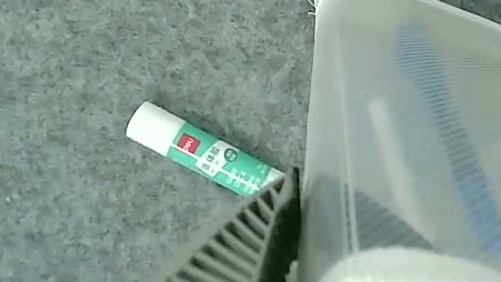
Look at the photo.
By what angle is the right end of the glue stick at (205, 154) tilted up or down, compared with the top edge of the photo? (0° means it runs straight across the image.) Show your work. Ends: right (273, 190); left (132, 115)
Result: 28 degrees down
